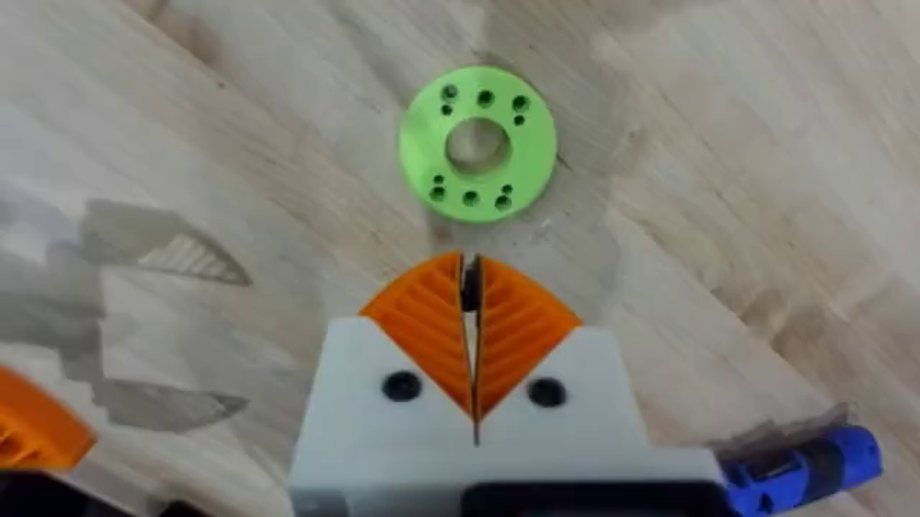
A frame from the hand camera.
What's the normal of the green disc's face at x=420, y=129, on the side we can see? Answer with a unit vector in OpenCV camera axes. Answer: [0.00, 0.45, -0.89]
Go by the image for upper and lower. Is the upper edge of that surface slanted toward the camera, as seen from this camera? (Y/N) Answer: Y
